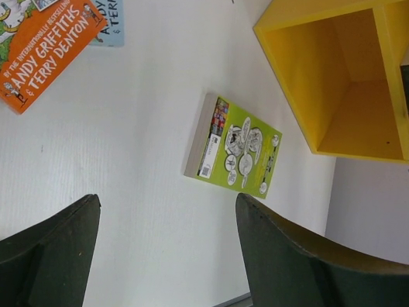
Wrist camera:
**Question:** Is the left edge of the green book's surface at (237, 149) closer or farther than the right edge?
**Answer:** closer

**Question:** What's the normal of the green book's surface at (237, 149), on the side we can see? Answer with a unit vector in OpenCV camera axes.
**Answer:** x=0.71, y=0.12, z=-0.70

